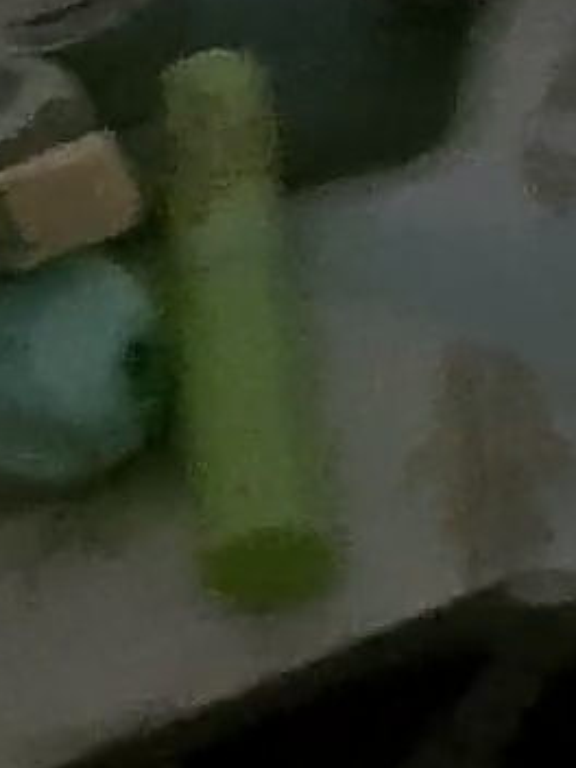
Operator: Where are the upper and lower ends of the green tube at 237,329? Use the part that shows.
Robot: 213,51 and 280,605
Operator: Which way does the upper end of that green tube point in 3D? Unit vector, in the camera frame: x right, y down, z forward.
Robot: [-0.11, -0.77, 0.63]
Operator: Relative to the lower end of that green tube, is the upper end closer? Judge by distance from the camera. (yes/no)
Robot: No.
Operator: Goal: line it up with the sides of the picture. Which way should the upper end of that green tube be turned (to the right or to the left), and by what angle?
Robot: Turn it 7° right.
